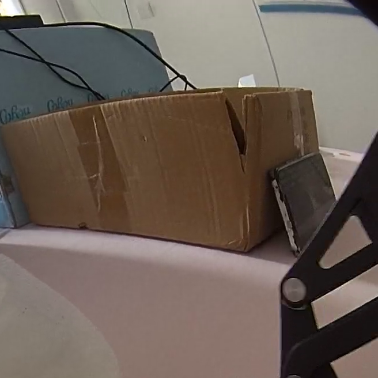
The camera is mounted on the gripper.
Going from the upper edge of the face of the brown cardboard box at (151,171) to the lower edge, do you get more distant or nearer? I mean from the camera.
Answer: more distant
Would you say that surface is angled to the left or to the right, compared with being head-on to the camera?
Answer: left
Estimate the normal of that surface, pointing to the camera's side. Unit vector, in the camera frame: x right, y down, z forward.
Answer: (-0.49, 0.30, -0.82)
